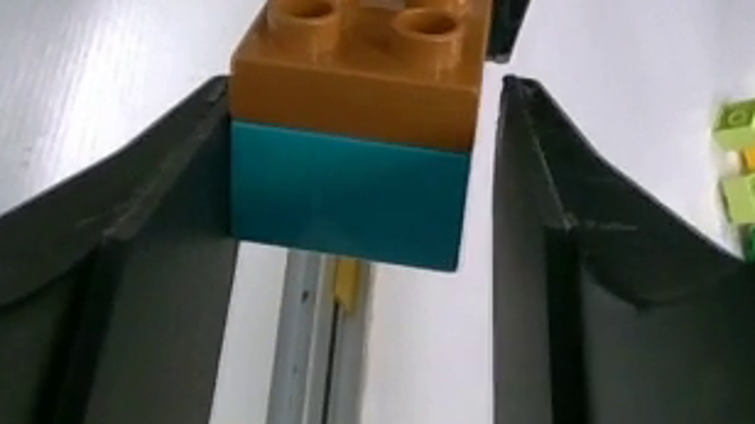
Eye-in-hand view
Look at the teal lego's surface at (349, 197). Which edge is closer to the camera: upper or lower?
upper
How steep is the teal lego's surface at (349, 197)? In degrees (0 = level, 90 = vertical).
65°
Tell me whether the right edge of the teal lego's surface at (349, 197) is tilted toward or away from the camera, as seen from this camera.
toward
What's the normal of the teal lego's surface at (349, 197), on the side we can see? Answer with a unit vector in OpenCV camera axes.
x=-0.12, y=0.59, z=-0.80
